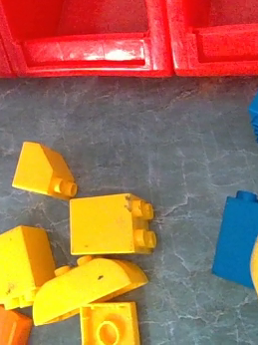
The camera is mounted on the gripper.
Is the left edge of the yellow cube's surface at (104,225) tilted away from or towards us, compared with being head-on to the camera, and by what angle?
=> away from us by 22°
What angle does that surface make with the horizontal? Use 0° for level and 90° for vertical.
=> 1°
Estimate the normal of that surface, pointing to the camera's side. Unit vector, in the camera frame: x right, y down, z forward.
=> x=-0.33, y=-0.18, z=-0.93
